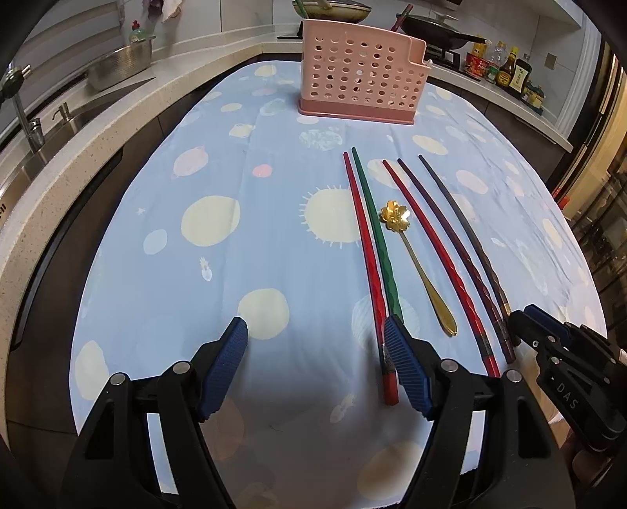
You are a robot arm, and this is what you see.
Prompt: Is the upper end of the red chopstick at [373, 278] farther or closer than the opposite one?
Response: Farther.

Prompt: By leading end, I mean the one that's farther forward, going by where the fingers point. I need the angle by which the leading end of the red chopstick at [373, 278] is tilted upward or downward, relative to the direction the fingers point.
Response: Upward by 41 degrees.

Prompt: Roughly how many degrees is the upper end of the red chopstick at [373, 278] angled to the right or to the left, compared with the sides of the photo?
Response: To the left by 10 degrees.

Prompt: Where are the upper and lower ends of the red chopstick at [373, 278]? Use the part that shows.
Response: [345, 151] and [390, 405]

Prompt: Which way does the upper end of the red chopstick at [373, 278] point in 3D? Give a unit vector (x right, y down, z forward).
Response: x=-0.04, y=-0.83, z=0.55

